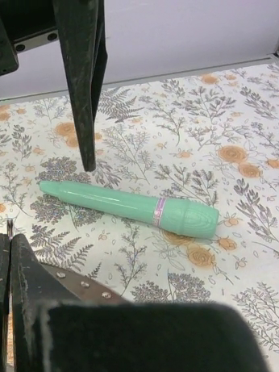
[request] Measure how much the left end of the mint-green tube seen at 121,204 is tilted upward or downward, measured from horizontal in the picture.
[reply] 13 degrees up
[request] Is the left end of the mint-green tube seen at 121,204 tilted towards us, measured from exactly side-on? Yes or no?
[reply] no
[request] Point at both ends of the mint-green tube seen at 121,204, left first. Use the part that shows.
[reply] 39,185 and 216,225
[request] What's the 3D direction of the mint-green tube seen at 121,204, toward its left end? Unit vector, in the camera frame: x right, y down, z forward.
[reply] x=-0.96, y=-0.20, z=0.19
